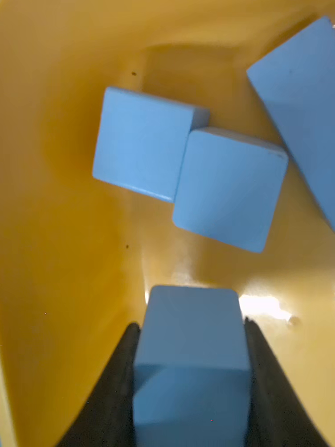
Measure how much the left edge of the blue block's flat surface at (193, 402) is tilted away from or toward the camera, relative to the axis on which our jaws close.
0 degrees
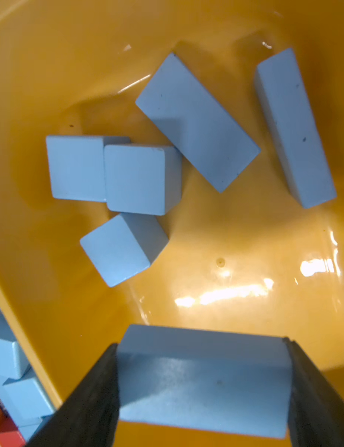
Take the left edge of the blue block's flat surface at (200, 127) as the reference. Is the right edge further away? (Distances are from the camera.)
No
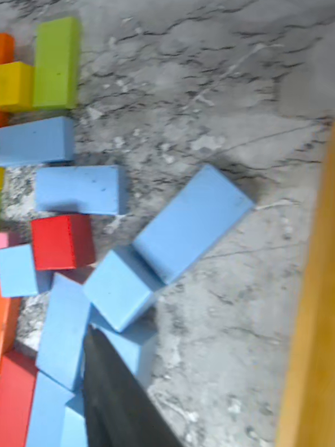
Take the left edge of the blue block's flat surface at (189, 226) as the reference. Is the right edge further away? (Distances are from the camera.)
No
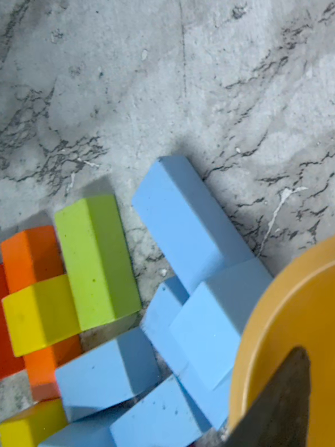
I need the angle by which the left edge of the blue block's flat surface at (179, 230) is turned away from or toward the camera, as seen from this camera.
Away by 52 degrees
